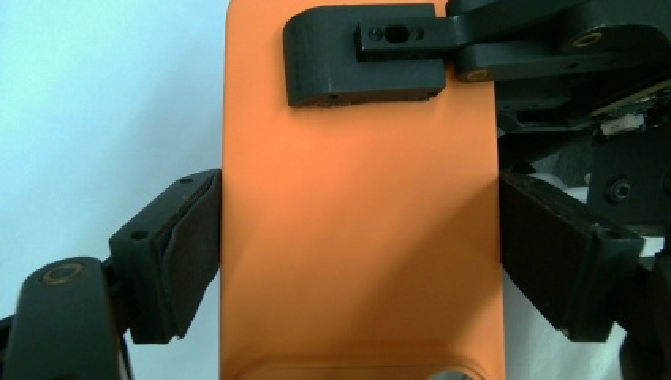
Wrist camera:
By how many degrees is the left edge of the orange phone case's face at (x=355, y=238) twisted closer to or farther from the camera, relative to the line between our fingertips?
2° closer to the camera
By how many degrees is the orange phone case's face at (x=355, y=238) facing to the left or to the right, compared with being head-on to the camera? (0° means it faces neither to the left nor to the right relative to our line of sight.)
5° to the right
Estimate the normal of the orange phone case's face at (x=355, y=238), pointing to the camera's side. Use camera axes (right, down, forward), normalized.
[0.03, -0.07, -1.00]
